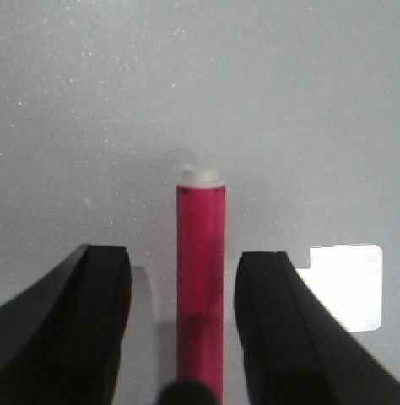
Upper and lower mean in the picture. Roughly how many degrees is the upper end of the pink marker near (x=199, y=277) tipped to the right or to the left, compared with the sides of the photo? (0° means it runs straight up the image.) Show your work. Ends: upper (x=199, y=168); lower (x=198, y=403)
Result: 0°
